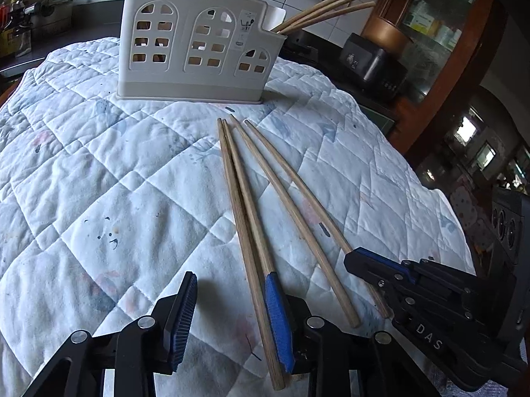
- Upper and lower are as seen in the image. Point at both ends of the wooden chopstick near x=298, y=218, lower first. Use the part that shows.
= x=356, y=327 and x=229, y=115
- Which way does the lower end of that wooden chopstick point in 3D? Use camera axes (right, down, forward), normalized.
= (0.44, 0.76, -0.47)
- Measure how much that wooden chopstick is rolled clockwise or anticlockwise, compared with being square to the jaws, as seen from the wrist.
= anticlockwise by 30°
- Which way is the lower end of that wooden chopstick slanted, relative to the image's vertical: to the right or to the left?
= to the right
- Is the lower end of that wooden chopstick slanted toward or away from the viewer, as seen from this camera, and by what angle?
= toward the viewer by 27°
